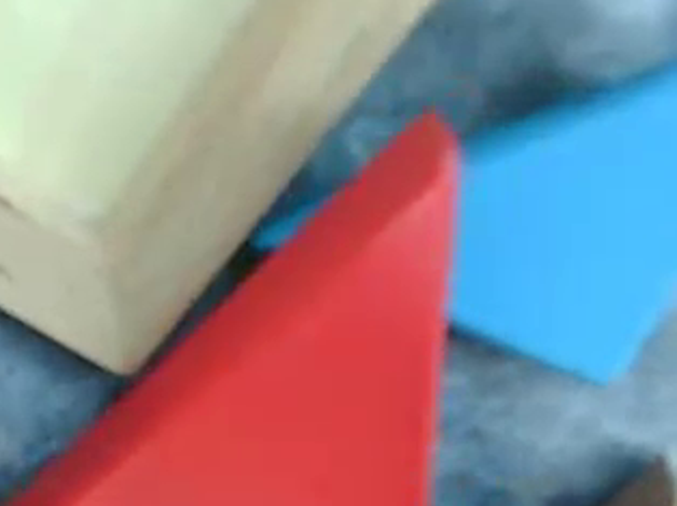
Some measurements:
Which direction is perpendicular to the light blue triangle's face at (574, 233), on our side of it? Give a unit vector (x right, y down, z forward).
[0.24, 0.33, -0.91]

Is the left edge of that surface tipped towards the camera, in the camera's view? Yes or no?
yes

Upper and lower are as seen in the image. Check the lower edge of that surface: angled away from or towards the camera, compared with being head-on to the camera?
away

